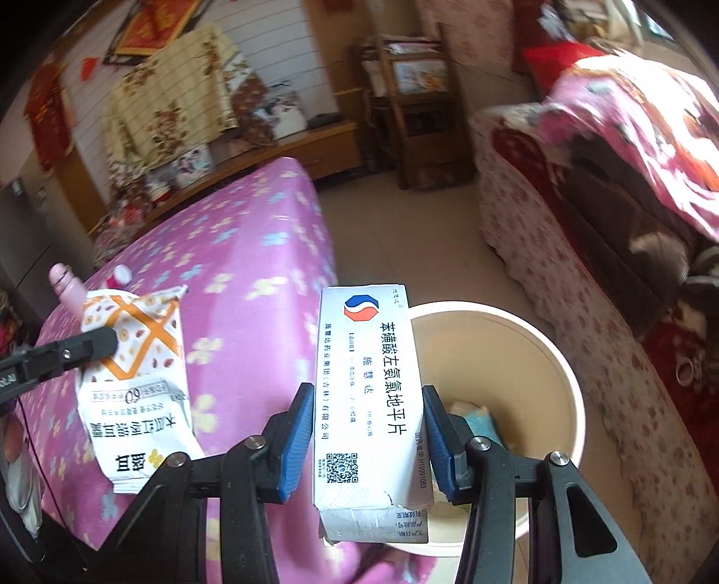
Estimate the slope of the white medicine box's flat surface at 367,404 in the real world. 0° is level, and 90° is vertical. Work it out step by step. Normal (right, down, forward): x=-0.07, y=-0.69, z=-0.72
Up: x=-0.24, y=-0.70, z=-0.67
Result: 10 degrees.
